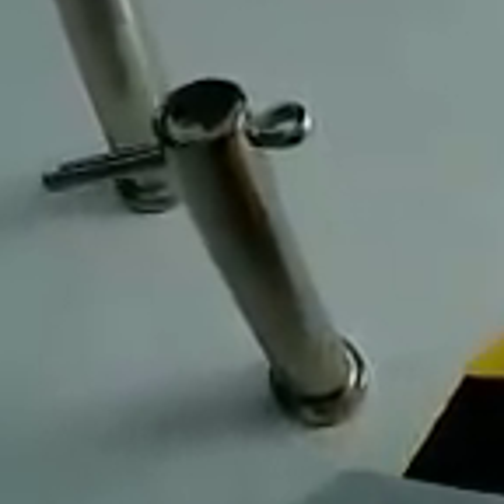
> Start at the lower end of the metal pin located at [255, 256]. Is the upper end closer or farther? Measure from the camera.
Closer.
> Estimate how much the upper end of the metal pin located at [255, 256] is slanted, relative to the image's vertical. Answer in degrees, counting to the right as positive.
-26
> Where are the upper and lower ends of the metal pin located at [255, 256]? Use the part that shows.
[185, 85] and [344, 418]
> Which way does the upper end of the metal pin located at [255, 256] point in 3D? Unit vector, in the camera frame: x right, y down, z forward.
(-0.30, -0.64, -0.71)
